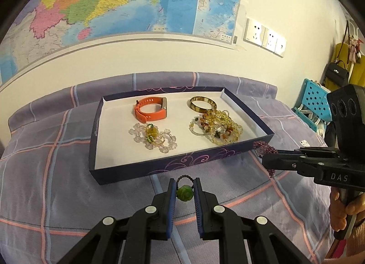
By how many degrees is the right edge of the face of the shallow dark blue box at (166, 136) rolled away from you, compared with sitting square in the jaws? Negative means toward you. 7
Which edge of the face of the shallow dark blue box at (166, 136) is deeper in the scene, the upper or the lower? upper
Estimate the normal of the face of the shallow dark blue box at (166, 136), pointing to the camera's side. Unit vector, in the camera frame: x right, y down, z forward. x=0.14, y=-0.74, z=-0.66
